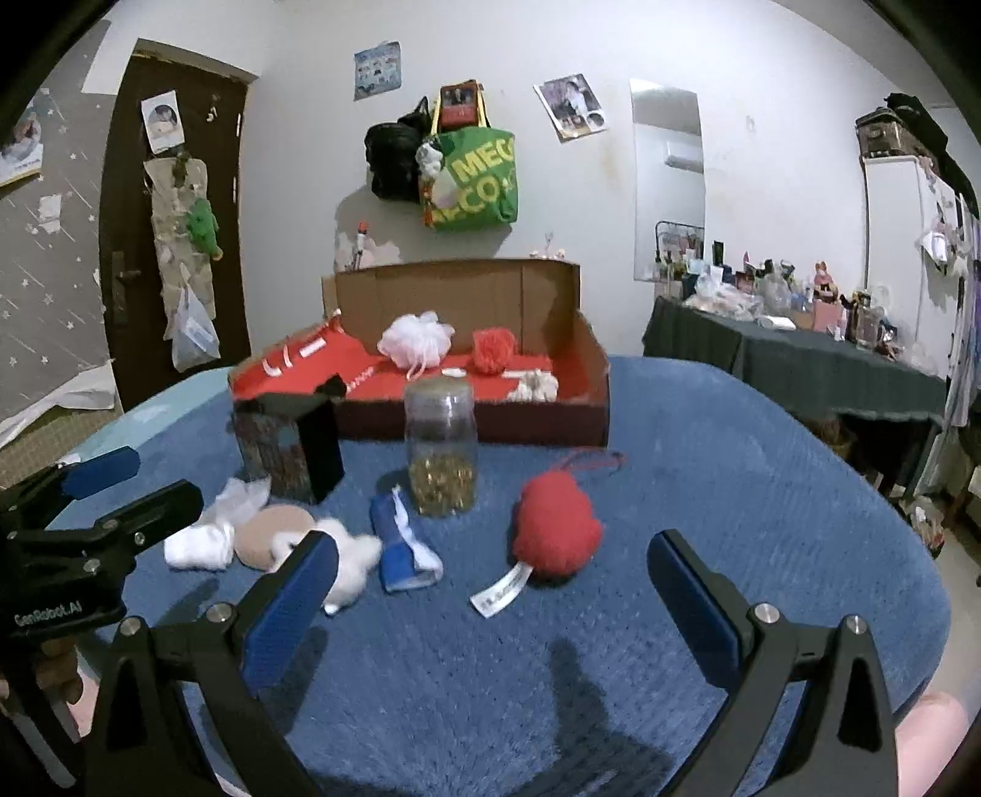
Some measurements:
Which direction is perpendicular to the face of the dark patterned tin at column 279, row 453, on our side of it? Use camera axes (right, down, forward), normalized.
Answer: [-0.19, 0.33, -0.93]
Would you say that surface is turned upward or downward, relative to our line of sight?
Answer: Down
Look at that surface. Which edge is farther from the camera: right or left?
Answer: Left
